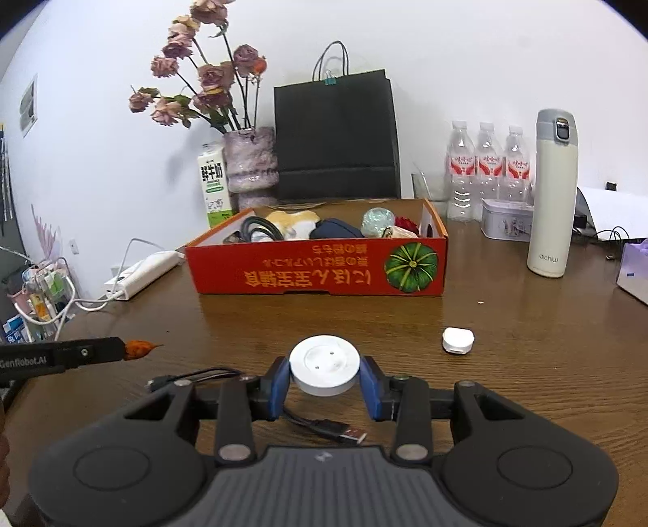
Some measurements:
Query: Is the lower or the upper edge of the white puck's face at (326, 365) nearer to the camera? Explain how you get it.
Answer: Normal (right, down, forward): x=-0.04, y=-0.85, z=-0.52
Result: the lower edge
